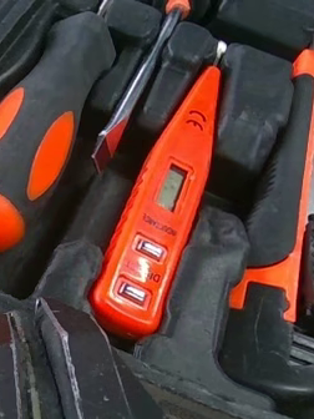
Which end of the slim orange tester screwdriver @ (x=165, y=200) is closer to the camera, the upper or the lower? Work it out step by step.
Ends: upper (x=224, y=43); lower (x=115, y=334)
Axis, lower to upper (right, down, forward): (0.23, -0.67, 0.70)
Result: lower
